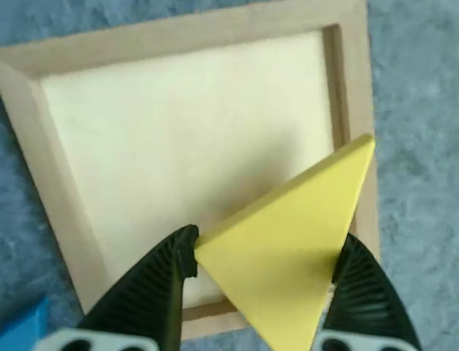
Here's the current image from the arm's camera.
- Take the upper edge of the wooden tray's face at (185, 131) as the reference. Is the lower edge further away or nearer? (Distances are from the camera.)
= further away
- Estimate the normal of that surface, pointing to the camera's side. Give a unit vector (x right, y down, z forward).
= x=0.07, y=0.27, z=-0.96
